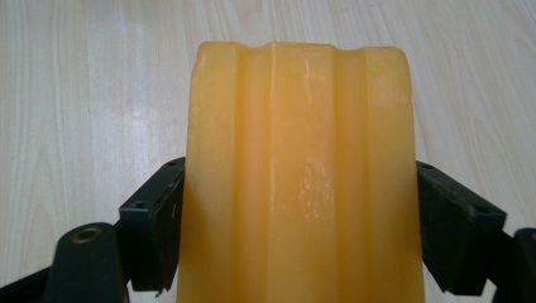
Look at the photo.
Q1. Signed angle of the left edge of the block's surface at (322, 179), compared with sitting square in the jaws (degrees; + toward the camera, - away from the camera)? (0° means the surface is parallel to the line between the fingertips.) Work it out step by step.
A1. Normal (right, down, forward): [0.06, -0.15, -0.99]
Line between the fingertips: [1.00, 0.01, 0.01]
Result: 3

